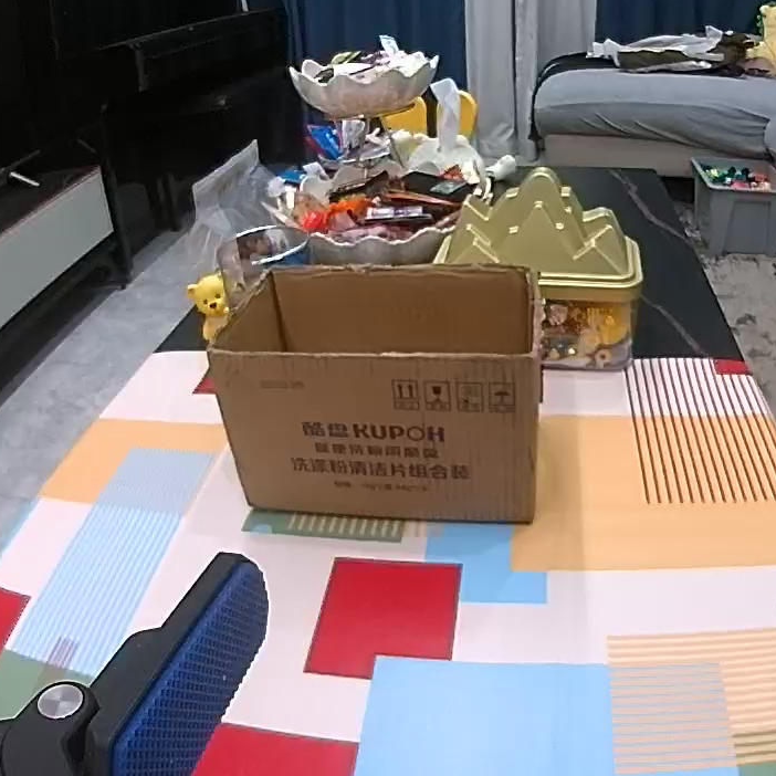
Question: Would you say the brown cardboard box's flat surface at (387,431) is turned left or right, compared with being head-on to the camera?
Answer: left

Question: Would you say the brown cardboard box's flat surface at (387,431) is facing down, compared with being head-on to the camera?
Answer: yes

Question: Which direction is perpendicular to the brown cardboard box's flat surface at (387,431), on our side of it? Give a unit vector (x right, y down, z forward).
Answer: (-0.19, 0.56, -0.81)

